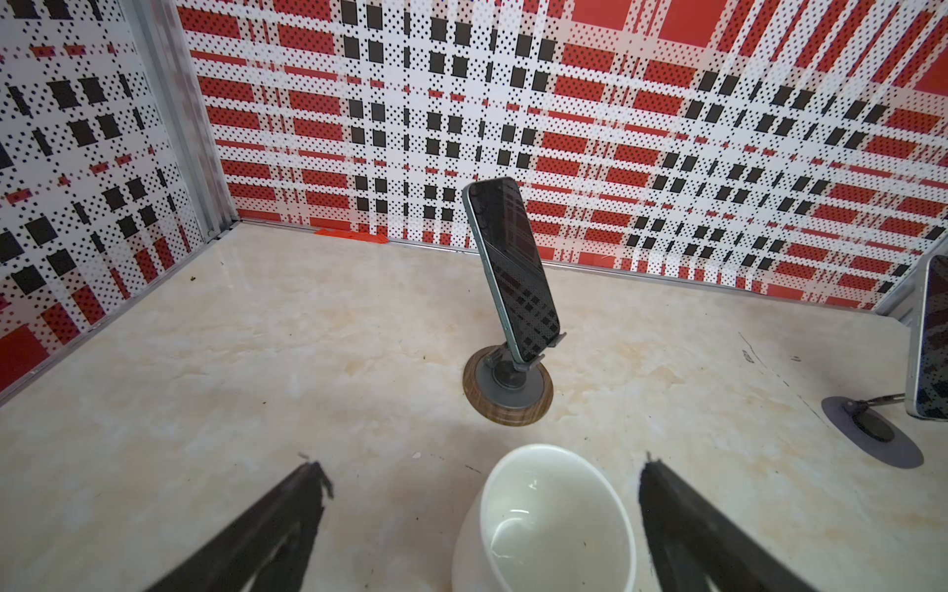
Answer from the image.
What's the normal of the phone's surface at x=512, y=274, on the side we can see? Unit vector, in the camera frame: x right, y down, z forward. x=0.69, y=-0.13, z=-0.71
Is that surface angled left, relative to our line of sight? no
